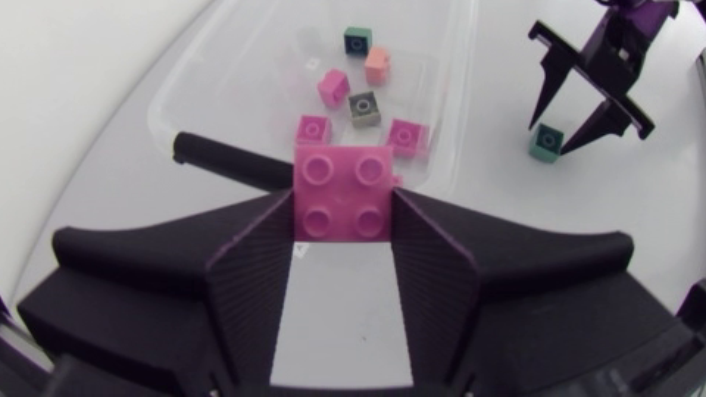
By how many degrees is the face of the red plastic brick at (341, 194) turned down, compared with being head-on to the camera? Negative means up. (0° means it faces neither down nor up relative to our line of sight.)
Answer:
8
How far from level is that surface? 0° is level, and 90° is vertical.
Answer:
29 deg
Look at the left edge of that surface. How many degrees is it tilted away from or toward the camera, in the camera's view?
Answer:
Toward by 1 deg
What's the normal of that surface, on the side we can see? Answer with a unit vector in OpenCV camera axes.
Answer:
x=0.05, y=0.15, z=-0.99
